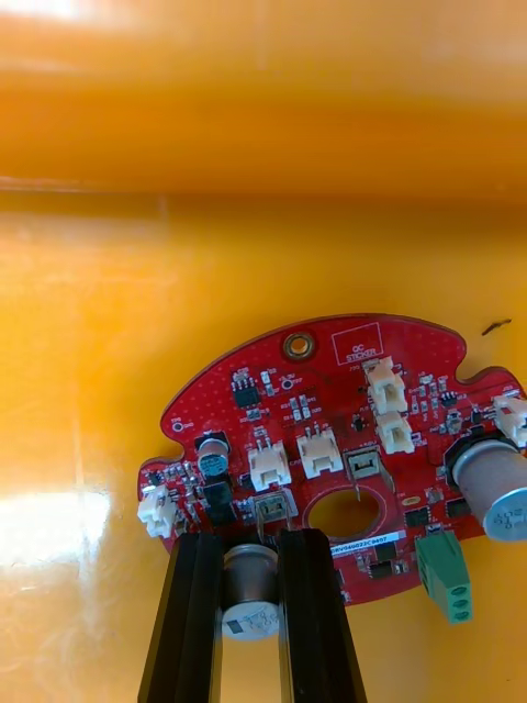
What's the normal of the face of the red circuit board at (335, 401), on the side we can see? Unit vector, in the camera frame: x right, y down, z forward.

x=0.09, y=0.32, z=-0.94

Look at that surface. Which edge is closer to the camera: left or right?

The left edge.

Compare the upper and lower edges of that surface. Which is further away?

The lower edge.

